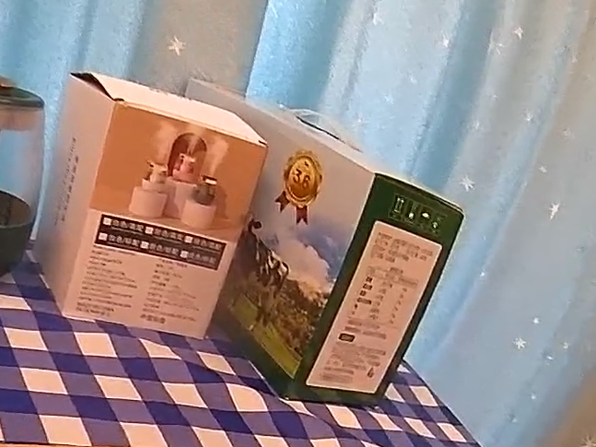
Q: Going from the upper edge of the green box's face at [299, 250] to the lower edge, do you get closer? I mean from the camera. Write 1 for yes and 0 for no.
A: 1
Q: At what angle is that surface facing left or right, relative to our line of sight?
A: 46° left
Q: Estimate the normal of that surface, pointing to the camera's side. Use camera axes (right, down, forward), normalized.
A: (-0.71, -0.14, -0.69)
